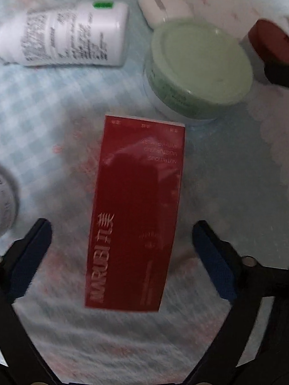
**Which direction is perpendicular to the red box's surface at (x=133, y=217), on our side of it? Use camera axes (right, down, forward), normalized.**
(0.14, 0.04, -0.99)

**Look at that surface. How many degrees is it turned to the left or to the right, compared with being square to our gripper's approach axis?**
right by 1°

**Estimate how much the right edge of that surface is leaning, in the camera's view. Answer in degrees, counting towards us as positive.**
-5

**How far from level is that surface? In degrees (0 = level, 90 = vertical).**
1°

